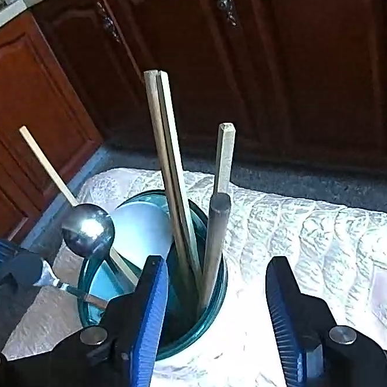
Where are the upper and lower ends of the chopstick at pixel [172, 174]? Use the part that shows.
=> [155, 69] and [192, 278]
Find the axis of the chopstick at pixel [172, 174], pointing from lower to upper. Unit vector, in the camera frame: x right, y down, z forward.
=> (-0.14, -0.91, -0.39)
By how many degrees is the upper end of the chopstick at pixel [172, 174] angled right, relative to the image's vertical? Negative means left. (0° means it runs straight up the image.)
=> -10
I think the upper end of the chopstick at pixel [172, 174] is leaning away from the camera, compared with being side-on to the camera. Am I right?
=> No.
